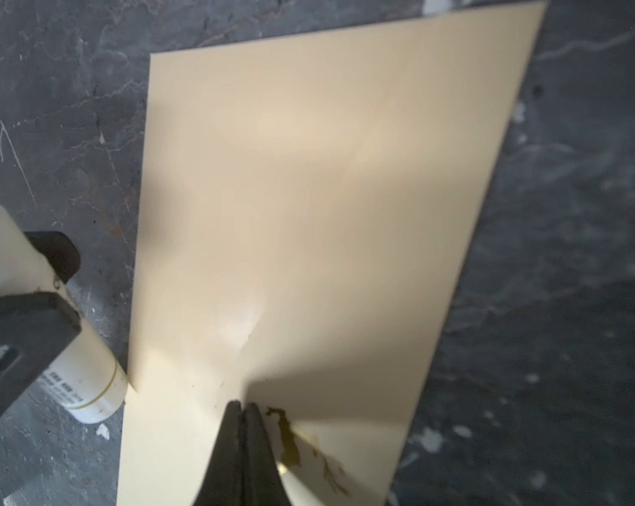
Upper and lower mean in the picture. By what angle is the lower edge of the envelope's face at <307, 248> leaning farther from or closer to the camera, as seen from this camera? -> farther from the camera by 5°
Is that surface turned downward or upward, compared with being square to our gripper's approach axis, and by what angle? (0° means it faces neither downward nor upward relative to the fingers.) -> upward by 20°
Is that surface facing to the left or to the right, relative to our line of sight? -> to the left
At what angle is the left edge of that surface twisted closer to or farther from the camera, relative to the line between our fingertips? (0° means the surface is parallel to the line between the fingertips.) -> farther from the camera by 32°
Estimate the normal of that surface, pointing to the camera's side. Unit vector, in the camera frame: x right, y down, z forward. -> [-0.30, 0.10, -0.95]
